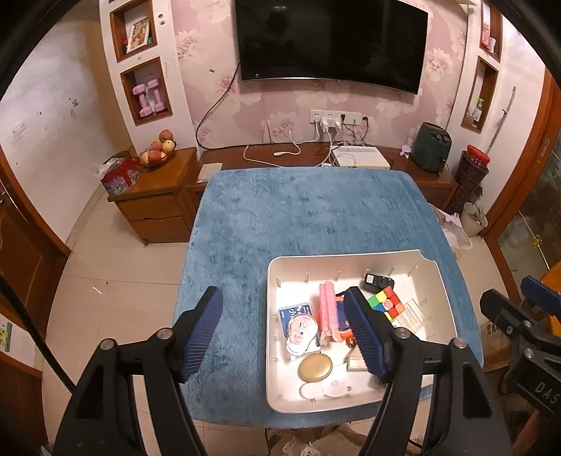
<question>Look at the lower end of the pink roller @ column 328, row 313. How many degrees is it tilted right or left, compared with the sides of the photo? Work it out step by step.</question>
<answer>Ends: lower column 331, row 344; upper column 325, row 281
Result: Right by 5°.</answer>
